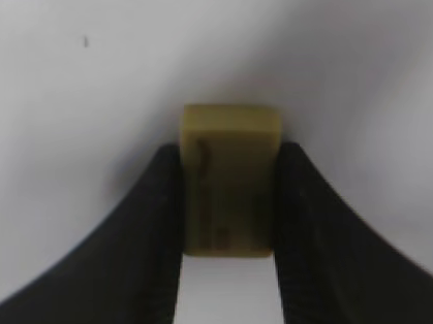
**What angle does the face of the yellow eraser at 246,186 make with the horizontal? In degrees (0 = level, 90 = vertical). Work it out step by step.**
Normal (right, down, forward): [-0.02, 0.45, -0.89]
Up: [0.00, 0.54, -0.84]
Result: 6°

